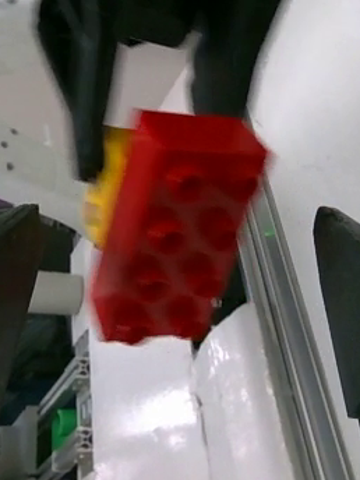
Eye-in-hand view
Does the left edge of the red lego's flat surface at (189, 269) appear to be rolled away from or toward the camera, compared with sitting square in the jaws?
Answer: Toward the camera.
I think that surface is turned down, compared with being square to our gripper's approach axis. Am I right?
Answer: No.
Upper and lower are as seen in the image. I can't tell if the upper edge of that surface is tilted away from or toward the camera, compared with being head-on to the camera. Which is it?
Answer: Toward the camera.
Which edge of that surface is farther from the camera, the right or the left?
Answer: The right edge.
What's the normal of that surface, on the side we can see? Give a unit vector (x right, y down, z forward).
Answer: [0.14, 0.63, -0.77]
